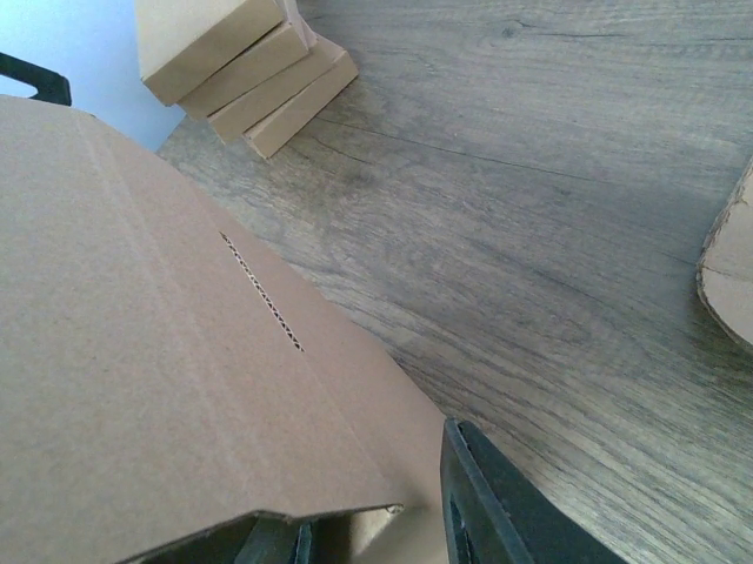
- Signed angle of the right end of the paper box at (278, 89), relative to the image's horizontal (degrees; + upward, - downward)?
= 34
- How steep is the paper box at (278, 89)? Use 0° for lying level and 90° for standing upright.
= 3°
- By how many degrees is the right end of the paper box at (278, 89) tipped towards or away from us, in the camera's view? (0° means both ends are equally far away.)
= towards by 1°
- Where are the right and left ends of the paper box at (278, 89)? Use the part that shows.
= (341, 47) and (216, 132)
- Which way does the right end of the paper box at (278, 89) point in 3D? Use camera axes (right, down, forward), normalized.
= (0.84, -0.54, -0.07)
